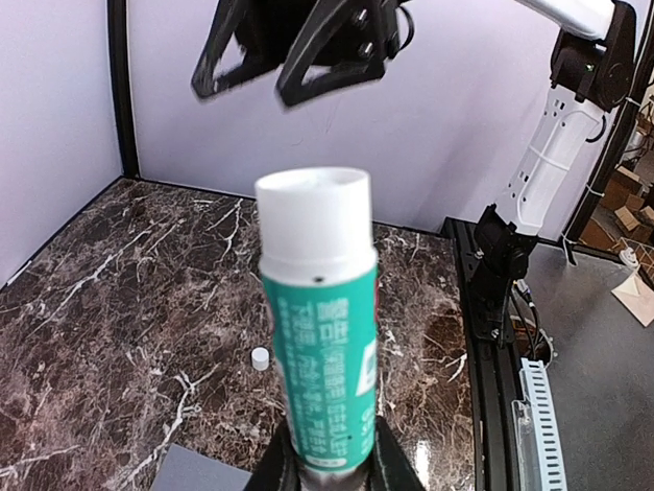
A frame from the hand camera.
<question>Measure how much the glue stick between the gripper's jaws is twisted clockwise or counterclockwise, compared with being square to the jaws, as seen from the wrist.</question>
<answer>2° counterclockwise</answer>
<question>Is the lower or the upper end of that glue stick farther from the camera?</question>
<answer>Lower</answer>
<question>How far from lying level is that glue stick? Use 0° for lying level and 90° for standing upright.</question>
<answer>69°</answer>
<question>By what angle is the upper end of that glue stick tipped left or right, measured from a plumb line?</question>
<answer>13° left</answer>
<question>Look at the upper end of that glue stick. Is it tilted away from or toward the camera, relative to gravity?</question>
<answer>Away</answer>
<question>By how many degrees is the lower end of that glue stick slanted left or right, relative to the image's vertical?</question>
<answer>4° right</answer>
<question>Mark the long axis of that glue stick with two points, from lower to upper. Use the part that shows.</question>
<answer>335,489 and 315,168</answer>
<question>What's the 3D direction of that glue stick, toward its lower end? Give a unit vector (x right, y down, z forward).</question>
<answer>[0.05, 0.94, 0.35]</answer>
